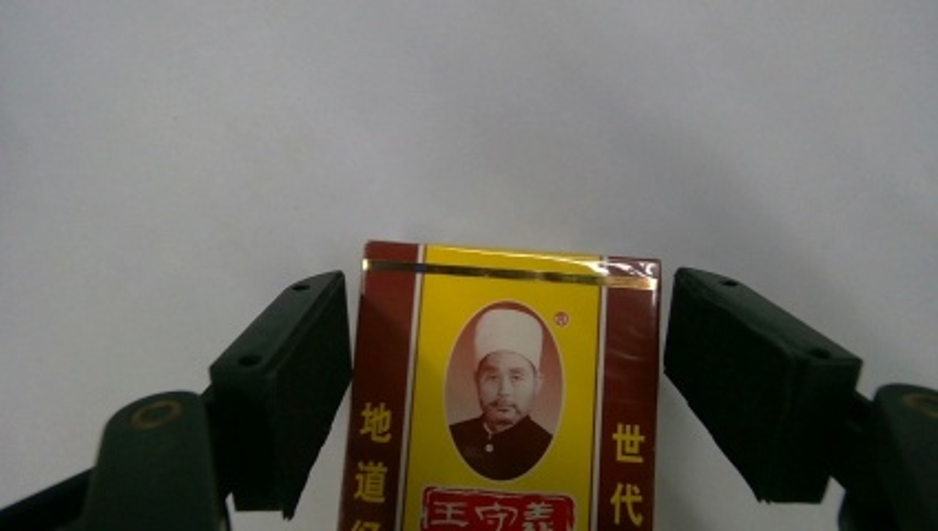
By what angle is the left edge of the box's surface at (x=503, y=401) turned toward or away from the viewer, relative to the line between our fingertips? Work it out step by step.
Normal (right, down, forward): [-0.03, -0.12, -0.99]
Line between the fingertips: [1.00, 0.01, 0.01]
Result: away by 2°
